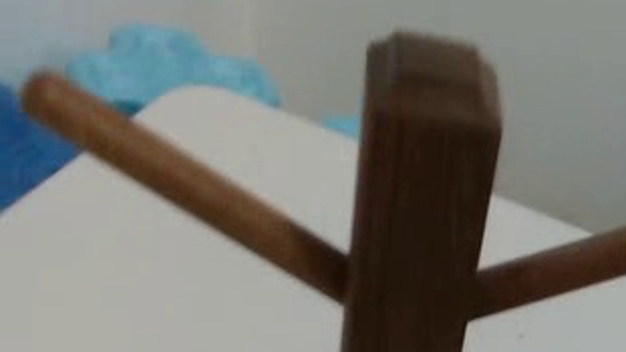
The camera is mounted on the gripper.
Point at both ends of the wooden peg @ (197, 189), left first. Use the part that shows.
(25, 85) and (352, 284)
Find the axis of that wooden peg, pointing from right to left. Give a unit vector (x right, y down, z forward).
[-0.81, -0.52, -0.28]
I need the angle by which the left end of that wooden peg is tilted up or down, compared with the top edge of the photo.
up by 31°
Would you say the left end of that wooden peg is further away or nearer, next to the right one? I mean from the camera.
nearer
